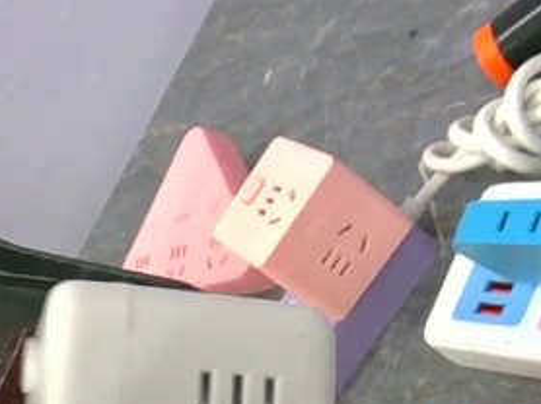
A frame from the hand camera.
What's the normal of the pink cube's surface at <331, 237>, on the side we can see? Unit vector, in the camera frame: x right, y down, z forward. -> [0.45, 0.26, -0.85]
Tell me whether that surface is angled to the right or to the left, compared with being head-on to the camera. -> To the right
